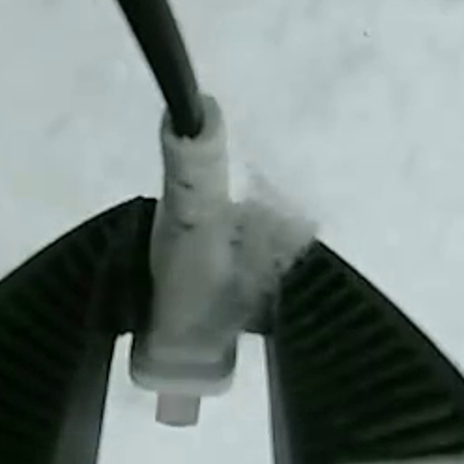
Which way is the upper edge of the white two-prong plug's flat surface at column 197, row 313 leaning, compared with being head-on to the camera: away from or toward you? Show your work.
Normal (right, down, forward): [0.01, 0.31, -0.95]
Result: Toward me

